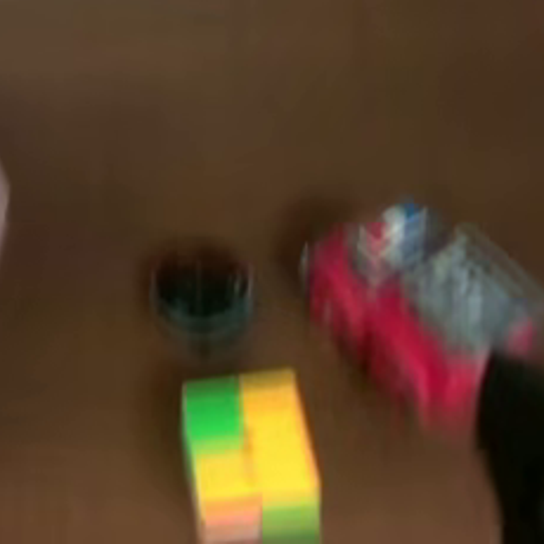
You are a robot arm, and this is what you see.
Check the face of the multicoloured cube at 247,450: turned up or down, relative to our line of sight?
up
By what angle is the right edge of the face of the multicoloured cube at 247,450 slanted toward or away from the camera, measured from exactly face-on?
3° toward
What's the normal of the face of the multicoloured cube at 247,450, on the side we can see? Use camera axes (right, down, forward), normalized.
[-0.02, -0.50, -0.87]
